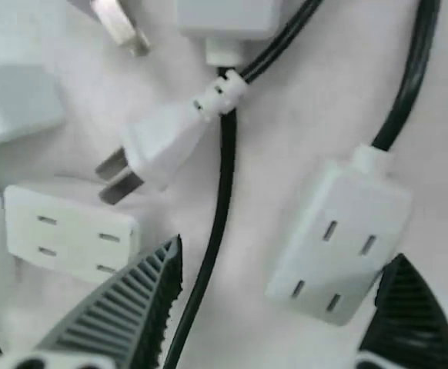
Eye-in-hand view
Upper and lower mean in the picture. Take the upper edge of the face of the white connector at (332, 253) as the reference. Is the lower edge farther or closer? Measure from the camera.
Farther

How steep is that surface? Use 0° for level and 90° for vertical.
3 degrees

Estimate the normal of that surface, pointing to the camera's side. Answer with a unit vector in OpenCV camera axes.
[-0.09, 0.28, -0.96]

